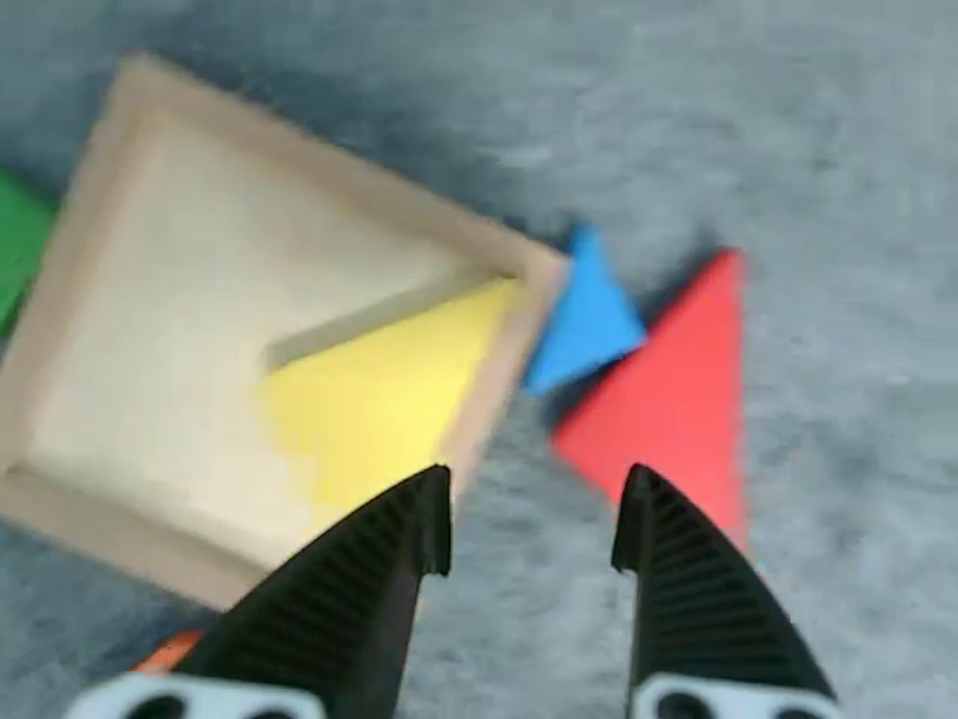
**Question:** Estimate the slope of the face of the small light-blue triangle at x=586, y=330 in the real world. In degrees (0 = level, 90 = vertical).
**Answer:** 5°.

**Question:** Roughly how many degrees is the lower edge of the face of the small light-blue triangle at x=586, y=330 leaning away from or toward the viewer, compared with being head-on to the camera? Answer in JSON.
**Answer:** {"direction": "away", "degrees": 1}

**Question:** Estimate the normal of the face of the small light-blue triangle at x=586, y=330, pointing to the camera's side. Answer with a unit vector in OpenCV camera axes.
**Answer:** [-0.10, 0.06, -0.99]

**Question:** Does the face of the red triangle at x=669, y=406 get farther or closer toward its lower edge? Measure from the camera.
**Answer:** Farther.

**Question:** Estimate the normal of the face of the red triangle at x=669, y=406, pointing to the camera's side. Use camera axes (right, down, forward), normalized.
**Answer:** [-0.03, 0.10, -0.99]

